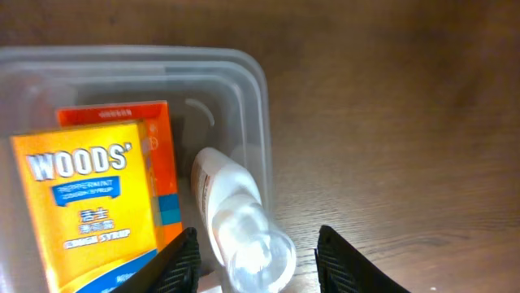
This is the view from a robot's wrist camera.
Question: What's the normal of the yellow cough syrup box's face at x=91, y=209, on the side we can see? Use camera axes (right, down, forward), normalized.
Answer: [0.28, 0.12, -0.95]

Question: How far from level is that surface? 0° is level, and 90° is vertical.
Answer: 1°

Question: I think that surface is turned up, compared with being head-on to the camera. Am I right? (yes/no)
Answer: no

